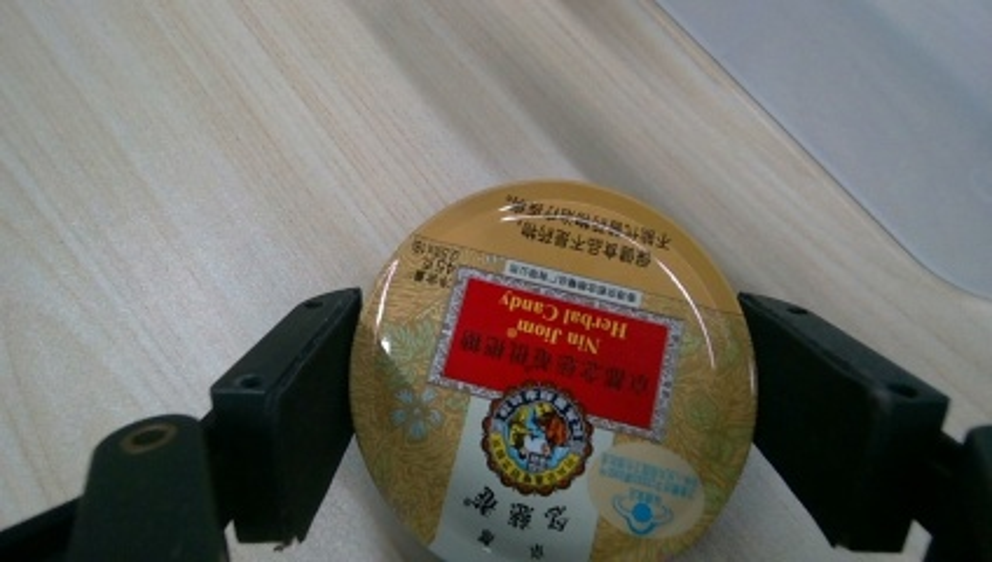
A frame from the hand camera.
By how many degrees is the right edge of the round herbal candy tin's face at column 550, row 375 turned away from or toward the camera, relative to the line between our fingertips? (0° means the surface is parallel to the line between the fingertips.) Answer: 0 degrees
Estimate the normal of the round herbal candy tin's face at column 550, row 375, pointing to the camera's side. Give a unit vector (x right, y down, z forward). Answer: [0.00, -0.22, -0.98]
